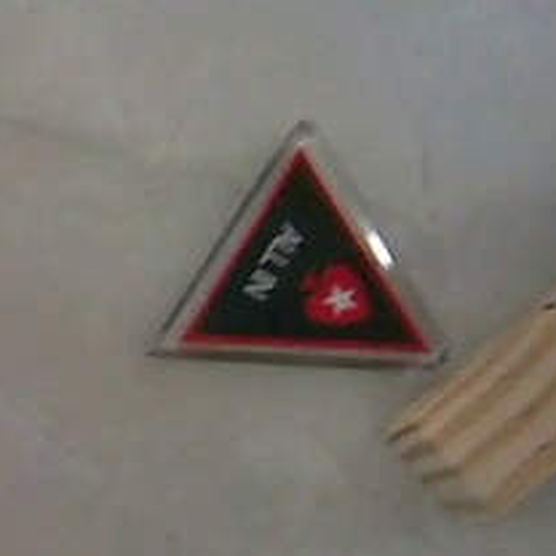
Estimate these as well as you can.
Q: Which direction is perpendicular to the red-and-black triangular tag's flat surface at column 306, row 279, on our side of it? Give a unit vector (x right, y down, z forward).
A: [0.41, -0.29, -0.86]
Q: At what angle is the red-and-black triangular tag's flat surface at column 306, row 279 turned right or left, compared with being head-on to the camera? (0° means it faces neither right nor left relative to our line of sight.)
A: 27 degrees right
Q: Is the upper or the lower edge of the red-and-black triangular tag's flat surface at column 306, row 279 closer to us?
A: Lower
